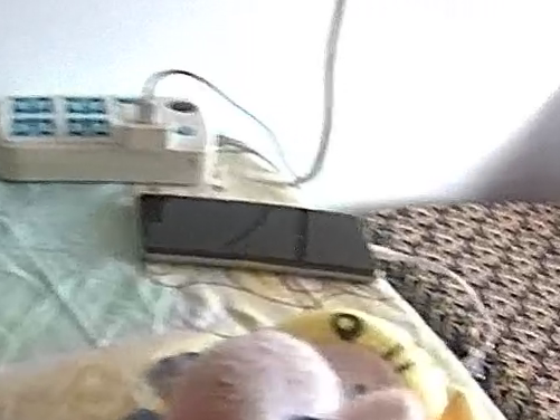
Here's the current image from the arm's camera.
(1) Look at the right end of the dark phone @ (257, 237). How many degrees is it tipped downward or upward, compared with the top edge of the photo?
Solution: Down by 8°
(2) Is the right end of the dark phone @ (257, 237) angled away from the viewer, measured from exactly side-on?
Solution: Yes
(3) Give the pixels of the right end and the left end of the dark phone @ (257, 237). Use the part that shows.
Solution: (376, 256) and (136, 223)
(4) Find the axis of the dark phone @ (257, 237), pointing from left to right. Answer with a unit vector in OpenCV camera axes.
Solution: [0.98, 0.10, 0.19]
